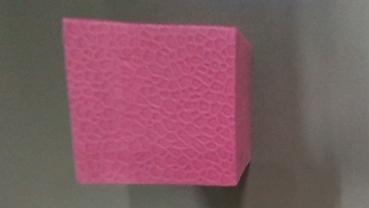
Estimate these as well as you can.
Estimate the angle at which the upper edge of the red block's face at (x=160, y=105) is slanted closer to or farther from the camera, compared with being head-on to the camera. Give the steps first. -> Normal (right, down, forward): (-0.25, -0.01, -0.97)
Result: 0°.
